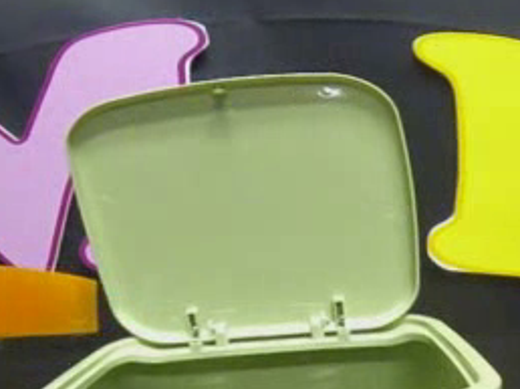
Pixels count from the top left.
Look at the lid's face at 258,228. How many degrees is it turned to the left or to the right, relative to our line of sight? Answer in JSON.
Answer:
{"direction": "left", "degrees": 4}
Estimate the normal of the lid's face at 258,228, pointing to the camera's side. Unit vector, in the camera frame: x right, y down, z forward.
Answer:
(-0.06, -0.02, -1.00)
